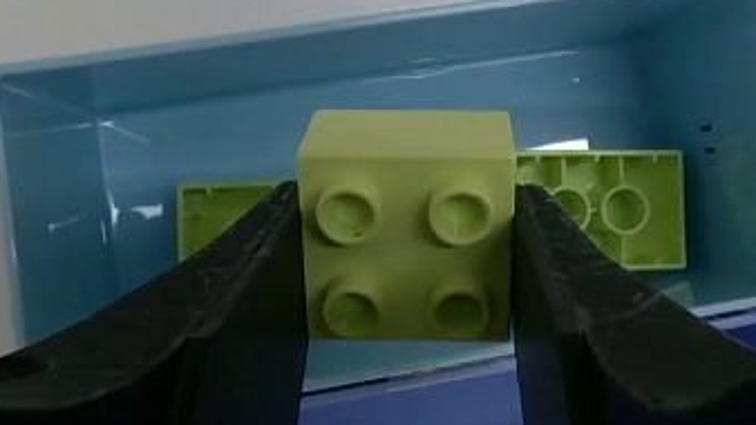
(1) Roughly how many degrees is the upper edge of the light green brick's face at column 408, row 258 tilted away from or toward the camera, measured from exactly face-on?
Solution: toward the camera by 24°
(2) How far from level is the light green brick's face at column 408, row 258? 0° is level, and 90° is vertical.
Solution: 22°
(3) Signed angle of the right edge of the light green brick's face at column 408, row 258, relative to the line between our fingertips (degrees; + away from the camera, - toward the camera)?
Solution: 0
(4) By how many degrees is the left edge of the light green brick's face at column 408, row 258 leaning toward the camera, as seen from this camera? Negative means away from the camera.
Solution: -2
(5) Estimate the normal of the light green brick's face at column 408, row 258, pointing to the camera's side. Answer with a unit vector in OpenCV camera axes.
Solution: x=-0.07, y=0.36, z=-0.93
